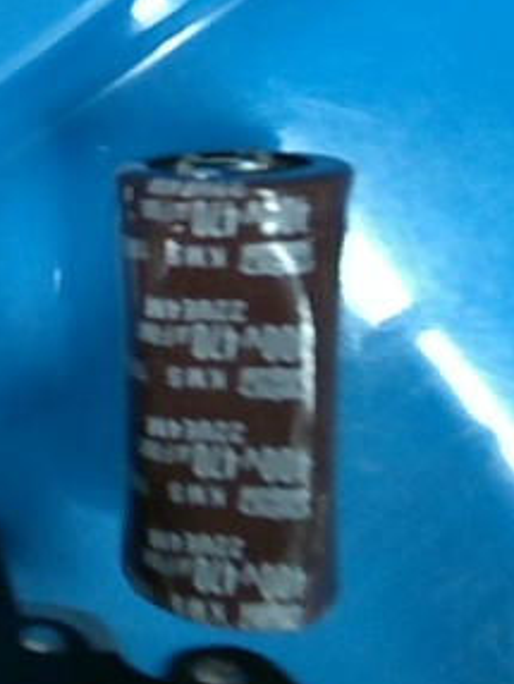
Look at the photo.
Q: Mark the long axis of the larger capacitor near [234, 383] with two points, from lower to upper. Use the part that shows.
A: [243, 632] and [224, 152]
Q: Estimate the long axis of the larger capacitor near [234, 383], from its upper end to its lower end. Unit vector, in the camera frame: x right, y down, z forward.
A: [0.01, 0.95, 0.30]
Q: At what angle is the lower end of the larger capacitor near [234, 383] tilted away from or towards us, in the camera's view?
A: 21 degrees away
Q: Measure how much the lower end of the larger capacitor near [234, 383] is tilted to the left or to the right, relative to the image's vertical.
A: 2 degrees right
